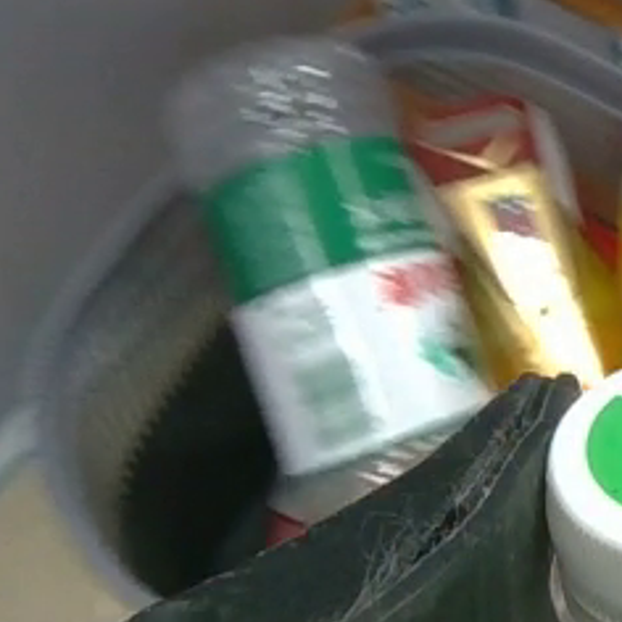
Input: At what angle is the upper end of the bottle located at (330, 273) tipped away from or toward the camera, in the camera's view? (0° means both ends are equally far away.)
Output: 6 degrees away
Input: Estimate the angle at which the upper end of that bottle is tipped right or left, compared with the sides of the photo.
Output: 15 degrees left
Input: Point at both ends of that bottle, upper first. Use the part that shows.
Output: (269, 40) and (391, 501)
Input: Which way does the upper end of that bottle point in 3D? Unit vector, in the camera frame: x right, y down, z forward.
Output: (-0.25, -0.96, 0.08)
